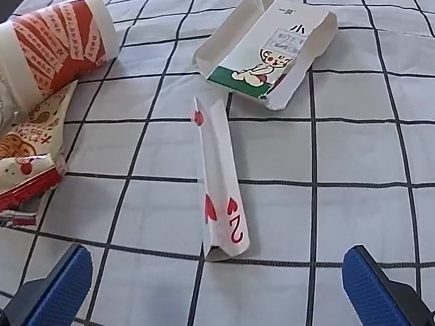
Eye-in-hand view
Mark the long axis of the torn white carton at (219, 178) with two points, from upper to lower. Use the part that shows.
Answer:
(208, 96) and (230, 259)
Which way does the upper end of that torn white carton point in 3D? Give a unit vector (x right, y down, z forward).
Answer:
(-0.11, -0.80, 0.58)
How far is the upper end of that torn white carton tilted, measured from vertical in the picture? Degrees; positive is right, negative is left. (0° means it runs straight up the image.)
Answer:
-8
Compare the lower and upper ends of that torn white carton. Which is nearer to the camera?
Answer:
The lower end.
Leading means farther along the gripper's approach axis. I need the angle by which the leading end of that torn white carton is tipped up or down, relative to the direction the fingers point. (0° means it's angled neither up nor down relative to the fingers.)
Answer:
Up by 38 degrees.
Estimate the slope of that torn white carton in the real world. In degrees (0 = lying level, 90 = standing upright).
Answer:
1 degree.
